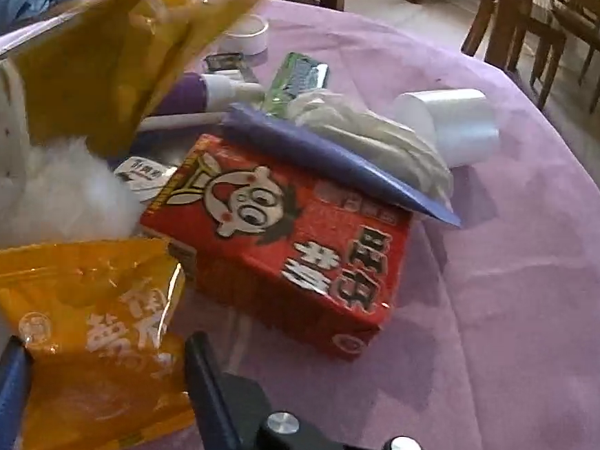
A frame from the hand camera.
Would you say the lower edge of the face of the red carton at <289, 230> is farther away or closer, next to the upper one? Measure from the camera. closer
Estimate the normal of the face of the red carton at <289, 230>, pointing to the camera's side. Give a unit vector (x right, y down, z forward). [0.20, -0.64, -0.74]
